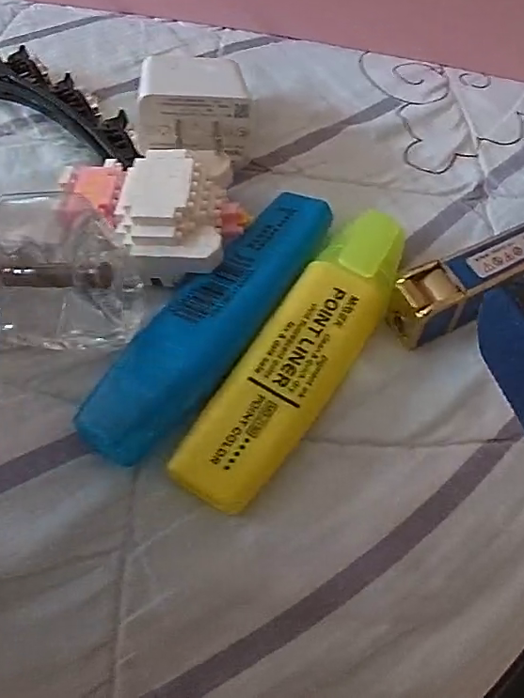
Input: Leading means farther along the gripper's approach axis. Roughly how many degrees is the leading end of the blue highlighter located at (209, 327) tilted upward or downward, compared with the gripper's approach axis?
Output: upward by 22 deg
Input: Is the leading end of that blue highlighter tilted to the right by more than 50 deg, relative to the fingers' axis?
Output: no
